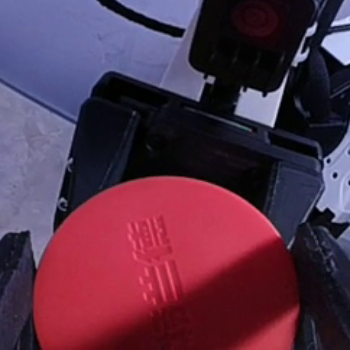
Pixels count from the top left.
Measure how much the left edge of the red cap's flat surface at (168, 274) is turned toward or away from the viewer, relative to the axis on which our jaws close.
Toward by 1 deg.
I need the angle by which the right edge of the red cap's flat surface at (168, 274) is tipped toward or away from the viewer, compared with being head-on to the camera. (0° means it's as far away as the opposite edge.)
Away by 1 deg.
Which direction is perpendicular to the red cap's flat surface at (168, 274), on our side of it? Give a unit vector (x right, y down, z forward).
x=0.04, y=-0.22, z=-0.97
